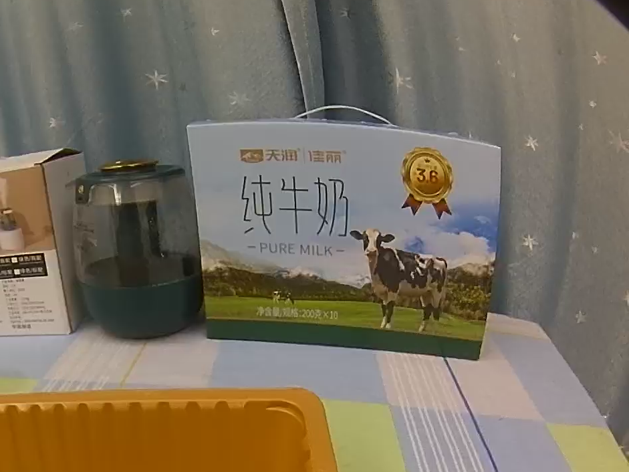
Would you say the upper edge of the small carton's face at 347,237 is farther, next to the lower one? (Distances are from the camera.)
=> no
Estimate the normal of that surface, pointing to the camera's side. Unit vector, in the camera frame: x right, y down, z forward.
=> x=0.05, y=0.21, z=-0.98
